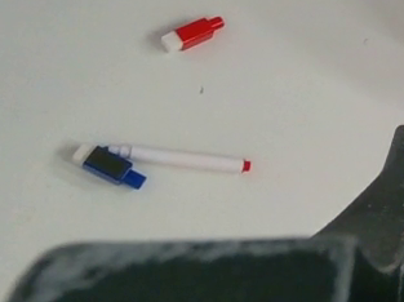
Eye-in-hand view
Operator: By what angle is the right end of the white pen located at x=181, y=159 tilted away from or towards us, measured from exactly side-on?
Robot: away from us by 3 deg
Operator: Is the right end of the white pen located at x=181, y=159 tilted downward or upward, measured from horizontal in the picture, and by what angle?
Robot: downward by 7 deg
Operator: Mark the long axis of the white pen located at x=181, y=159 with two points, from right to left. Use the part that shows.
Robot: x=250, y=166 and x=105, y=150
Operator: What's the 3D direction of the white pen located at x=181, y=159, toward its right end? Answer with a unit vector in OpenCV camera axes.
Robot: [0.99, 0.16, 0.07]
